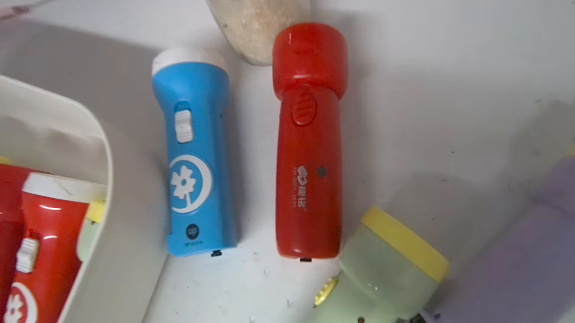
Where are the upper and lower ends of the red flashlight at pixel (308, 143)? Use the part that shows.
(308, 23) and (307, 260)
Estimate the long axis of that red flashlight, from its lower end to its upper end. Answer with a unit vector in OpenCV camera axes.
x=0.01, y=-0.97, z=0.23
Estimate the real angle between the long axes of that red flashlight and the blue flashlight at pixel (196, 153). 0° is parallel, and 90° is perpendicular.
9 degrees
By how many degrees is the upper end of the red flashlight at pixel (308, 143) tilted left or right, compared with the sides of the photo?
0 degrees
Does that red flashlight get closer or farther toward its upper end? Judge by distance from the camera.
Farther
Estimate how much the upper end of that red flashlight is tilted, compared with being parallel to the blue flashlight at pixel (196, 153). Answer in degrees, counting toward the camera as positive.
-4
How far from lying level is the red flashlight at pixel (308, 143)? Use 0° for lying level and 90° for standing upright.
3 degrees
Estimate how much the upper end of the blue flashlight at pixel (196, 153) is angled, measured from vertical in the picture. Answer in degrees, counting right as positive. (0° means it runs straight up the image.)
-5
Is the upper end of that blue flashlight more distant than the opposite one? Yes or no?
Yes
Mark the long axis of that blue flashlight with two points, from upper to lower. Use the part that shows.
(187, 47) and (206, 257)
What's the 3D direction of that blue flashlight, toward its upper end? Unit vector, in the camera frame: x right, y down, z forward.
x=-0.14, y=-0.97, z=0.18
